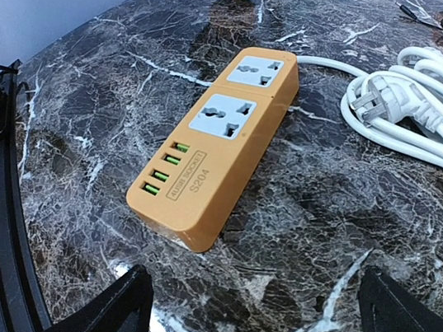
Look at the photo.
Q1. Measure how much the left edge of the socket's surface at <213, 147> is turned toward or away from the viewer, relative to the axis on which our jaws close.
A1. 6 degrees away from the viewer.

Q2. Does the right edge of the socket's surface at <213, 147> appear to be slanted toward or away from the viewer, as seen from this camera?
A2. Toward the viewer.

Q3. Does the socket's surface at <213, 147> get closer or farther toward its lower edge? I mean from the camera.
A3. Closer.

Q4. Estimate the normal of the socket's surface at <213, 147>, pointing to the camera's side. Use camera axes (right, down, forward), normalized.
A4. x=-0.20, y=-0.58, z=-0.79

